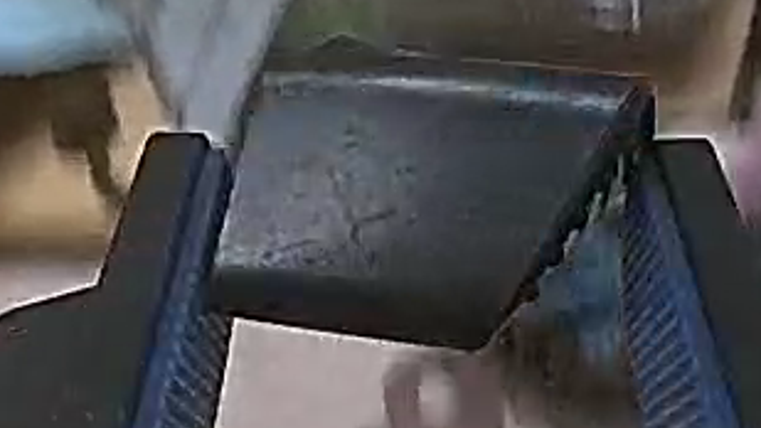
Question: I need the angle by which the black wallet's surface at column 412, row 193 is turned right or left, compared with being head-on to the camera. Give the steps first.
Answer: Normal (right, down, forward): x=-0.08, y=-0.45, z=-0.89
Result: Left by 4°.

